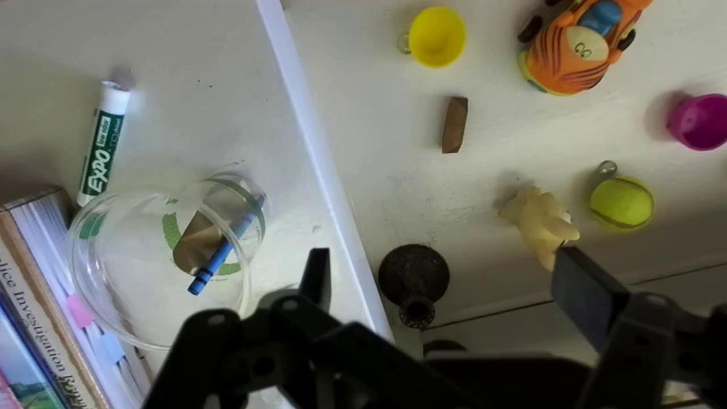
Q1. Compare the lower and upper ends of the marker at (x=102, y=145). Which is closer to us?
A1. Upper.

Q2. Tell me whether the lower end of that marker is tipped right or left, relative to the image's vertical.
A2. Left.

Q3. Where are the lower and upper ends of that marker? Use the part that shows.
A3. (x=87, y=208) and (x=118, y=83)

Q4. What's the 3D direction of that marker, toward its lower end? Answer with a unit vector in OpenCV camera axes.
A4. (-0.41, 0.86, 0.30)

